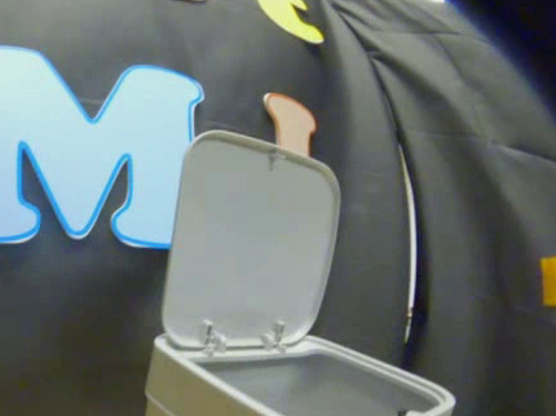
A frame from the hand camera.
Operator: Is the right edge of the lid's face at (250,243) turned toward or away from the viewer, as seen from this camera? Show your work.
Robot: Normal (right, down, forward): (0.74, 0.09, -0.66)
Result: Away
